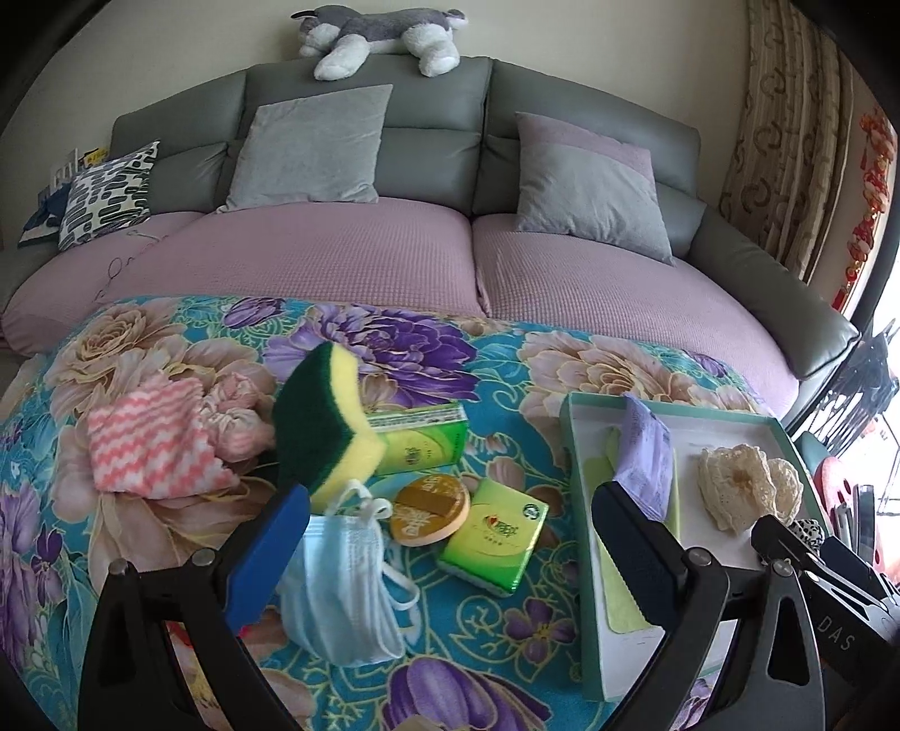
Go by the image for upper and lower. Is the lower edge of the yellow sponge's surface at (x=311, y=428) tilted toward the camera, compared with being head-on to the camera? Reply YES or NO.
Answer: YES
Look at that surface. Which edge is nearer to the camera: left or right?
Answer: Right
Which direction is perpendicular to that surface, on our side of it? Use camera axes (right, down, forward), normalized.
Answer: x=-0.57, y=-0.41, z=-0.71
